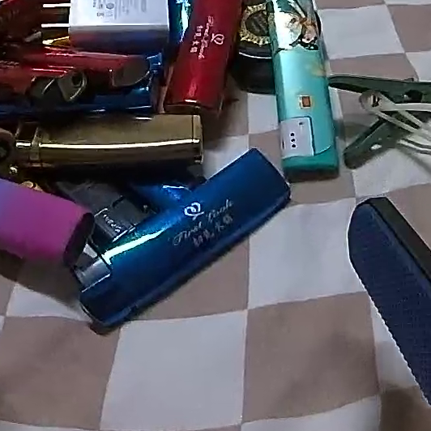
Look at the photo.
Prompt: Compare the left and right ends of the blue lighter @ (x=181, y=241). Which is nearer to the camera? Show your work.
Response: Ends: right (x=277, y=169); left (x=82, y=307)
Axis, left to right (right, down, forward): x=0.75, y=-0.56, z=0.36
Result: Left.

